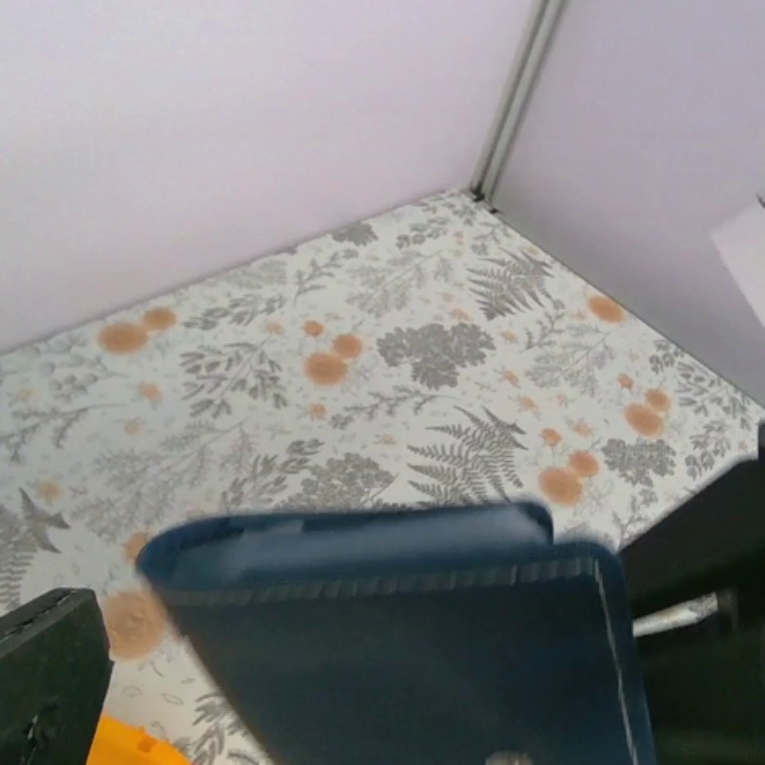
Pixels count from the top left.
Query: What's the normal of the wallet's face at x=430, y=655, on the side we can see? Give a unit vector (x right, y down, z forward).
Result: [-0.11, 0.53, -0.84]
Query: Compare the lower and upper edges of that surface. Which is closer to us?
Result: the upper edge
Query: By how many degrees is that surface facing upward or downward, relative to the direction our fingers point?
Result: 6° downward
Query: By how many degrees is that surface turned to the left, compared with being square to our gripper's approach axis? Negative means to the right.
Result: 3
